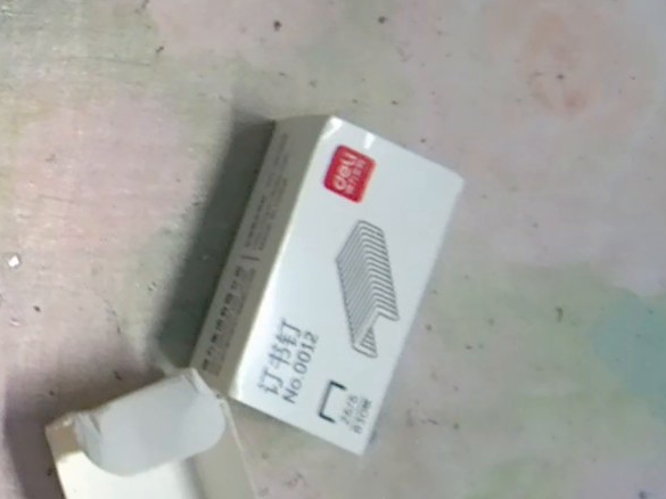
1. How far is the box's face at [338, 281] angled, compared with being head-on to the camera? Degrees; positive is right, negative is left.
42
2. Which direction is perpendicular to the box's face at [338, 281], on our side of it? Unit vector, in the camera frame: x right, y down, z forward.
x=0.66, y=0.09, z=-0.75
